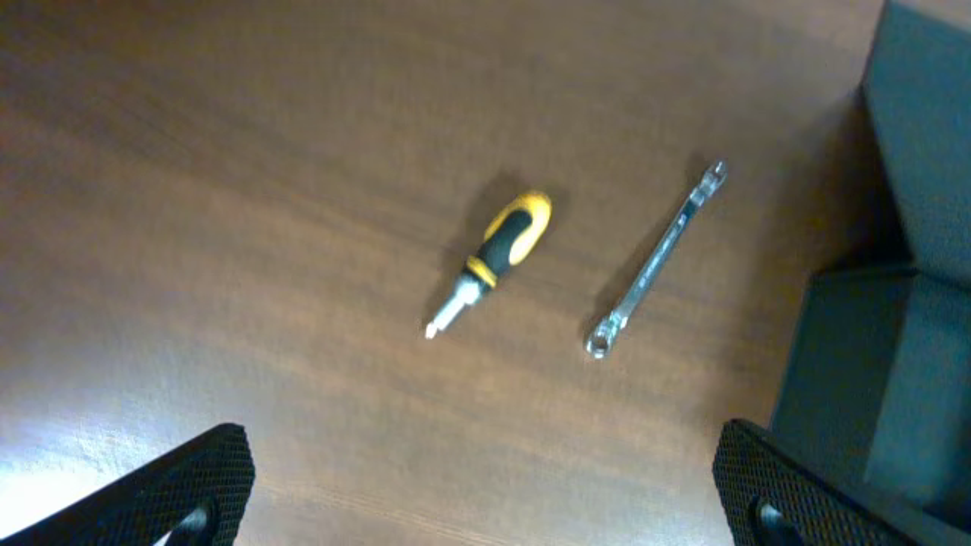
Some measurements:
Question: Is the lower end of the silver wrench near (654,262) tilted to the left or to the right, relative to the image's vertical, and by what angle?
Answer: Left by 34°.

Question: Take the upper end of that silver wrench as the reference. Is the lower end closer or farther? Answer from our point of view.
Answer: Closer.

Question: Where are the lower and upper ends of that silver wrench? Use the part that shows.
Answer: (592,356) and (722,161)

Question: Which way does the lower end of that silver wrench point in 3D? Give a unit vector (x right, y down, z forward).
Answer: [-0.58, 0.80, -0.16]

